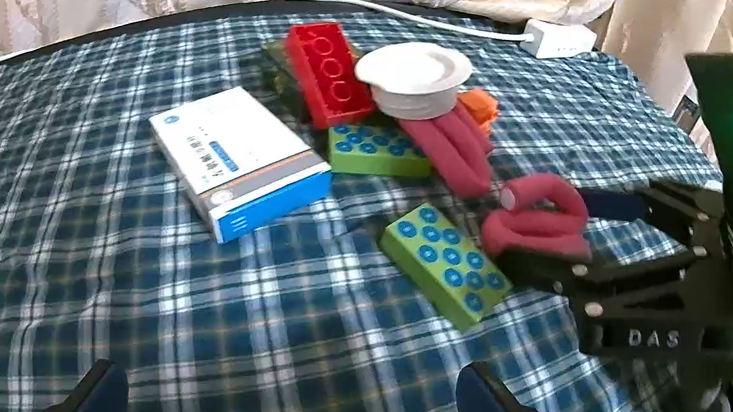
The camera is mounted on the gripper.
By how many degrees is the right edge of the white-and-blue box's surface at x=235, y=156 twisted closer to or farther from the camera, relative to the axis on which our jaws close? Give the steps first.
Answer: Normal (right, down, forward): x=0.14, y=-0.69, z=-0.71
Line between the fingertips: x=0.98, y=0.02, z=0.20
Result: closer to the camera by 1 degree
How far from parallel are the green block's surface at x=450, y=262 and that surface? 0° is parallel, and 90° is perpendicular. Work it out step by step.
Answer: Normal (right, down, forward): x=0.18, y=-0.65, z=-0.74
Other normal: x=0.14, y=-0.69, z=-0.71
Result: 4 degrees
